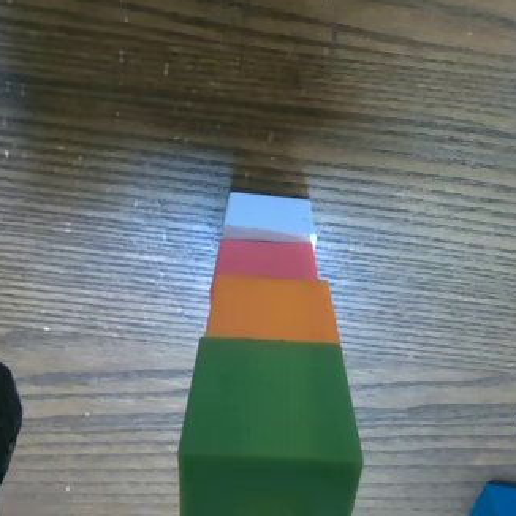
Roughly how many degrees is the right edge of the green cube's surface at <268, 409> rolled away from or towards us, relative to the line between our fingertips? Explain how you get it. Normal (right, down, forward): [0.05, -0.84, -0.53]
Line between the fingertips: [0.99, 0.00, -0.10]
Result: 6° away
